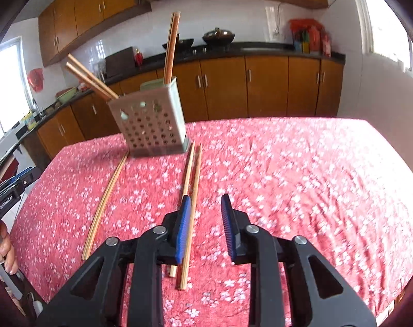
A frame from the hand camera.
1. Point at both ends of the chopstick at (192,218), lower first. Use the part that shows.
(183,290) and (201,144)
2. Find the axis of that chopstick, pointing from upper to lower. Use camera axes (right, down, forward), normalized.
(-0.06, 0.67, -0.74)
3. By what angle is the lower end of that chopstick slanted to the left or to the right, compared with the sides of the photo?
left by 7 degrees
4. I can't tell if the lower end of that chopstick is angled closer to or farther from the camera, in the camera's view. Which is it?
closer
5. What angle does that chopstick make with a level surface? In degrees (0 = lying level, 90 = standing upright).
1 degree
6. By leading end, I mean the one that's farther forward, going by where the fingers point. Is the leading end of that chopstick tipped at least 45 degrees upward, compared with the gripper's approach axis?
no
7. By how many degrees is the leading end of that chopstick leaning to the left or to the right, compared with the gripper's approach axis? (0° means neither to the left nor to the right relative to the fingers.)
right by 4 degrees
